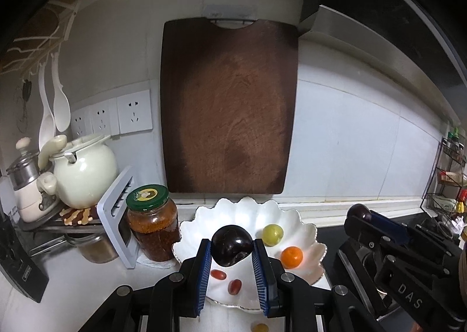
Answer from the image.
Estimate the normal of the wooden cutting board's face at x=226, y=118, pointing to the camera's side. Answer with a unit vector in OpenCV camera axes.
(0.05, 0.36, -0.93)
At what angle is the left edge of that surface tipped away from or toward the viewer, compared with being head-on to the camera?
1° toward
